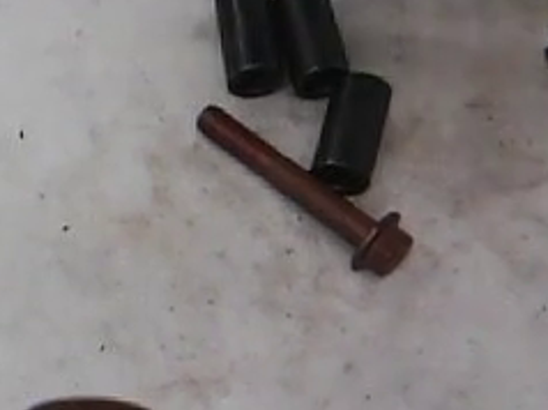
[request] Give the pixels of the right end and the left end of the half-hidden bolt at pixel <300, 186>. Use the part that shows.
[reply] <403, 260> and <200, 115>
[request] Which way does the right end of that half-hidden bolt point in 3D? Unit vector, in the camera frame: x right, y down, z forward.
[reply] [0.76, 0.57, -0.33]
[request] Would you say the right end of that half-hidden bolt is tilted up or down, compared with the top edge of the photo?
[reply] Down.
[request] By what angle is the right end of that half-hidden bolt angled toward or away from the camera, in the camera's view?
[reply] Toward by 19 deg.
